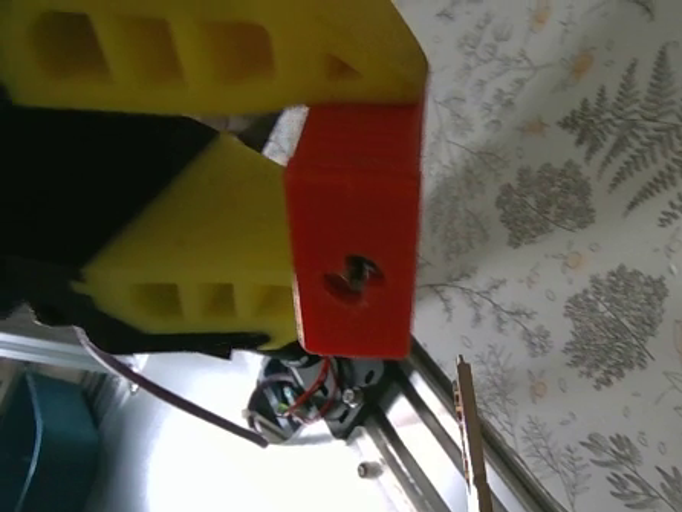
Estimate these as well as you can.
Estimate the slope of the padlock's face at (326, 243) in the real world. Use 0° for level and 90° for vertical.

69°

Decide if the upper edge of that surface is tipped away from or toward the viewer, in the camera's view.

Toward the viewer

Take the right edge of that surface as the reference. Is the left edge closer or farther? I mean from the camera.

Farther

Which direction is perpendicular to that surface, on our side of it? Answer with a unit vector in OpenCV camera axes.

x=-0.16, y=0.60, z=-0.78

